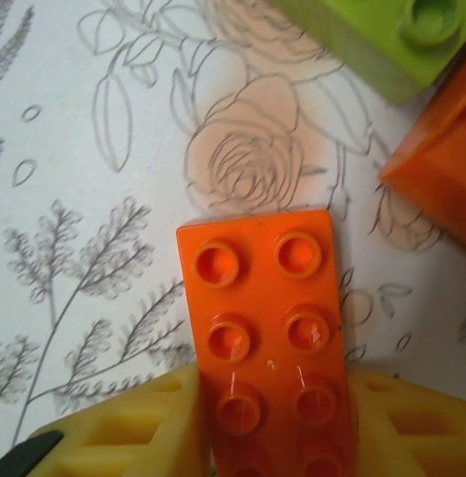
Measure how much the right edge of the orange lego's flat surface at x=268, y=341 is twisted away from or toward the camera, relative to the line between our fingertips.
0 degrees
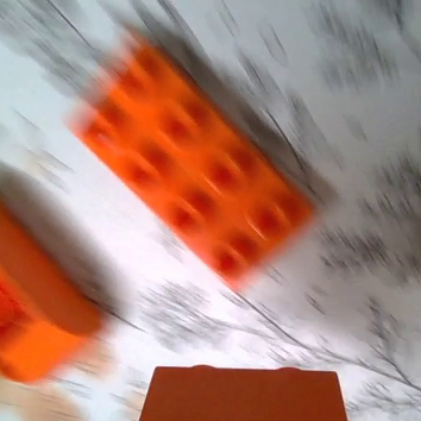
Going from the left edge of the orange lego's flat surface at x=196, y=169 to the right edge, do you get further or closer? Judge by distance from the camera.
closer
